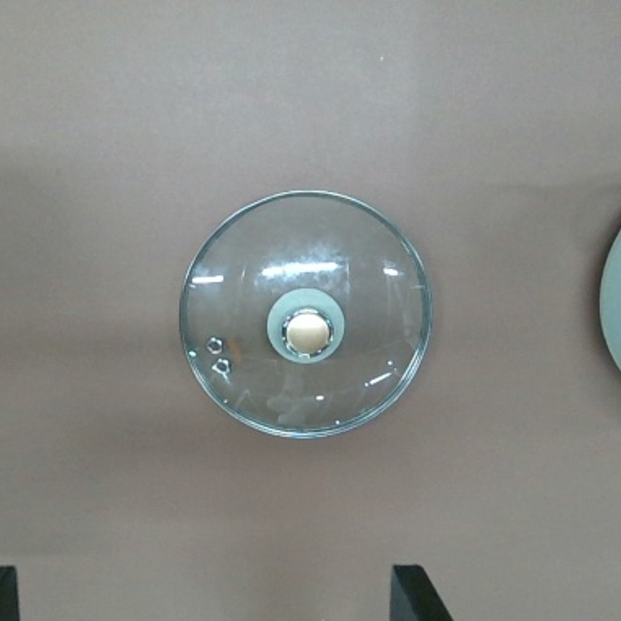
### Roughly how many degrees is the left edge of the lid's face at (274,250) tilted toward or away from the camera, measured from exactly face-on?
2° toward

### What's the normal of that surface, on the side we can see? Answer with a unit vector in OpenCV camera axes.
(0.09, 0.17, -0.98)

